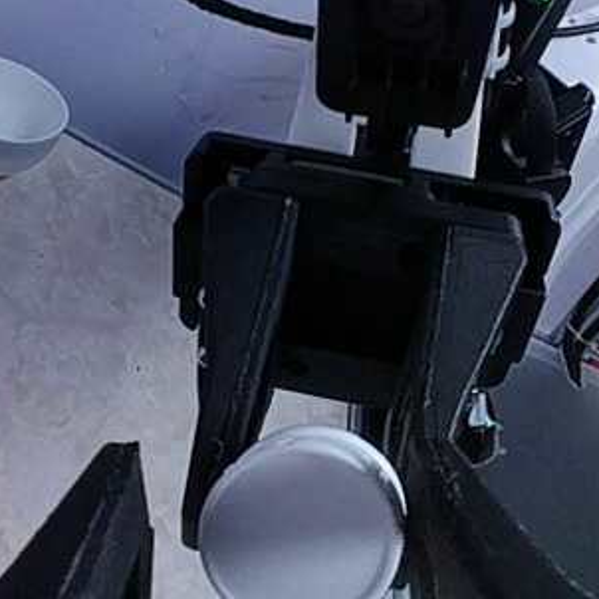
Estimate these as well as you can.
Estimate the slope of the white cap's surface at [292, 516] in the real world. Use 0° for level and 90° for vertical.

54 deg

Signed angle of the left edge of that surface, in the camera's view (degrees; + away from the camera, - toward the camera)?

2

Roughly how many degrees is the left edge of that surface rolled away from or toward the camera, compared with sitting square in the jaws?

away by 3 deg

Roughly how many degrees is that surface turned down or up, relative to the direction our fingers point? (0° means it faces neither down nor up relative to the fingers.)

up by 43 deg

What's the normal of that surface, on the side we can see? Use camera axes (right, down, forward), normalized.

(-0.03, -0.05, -1.00)

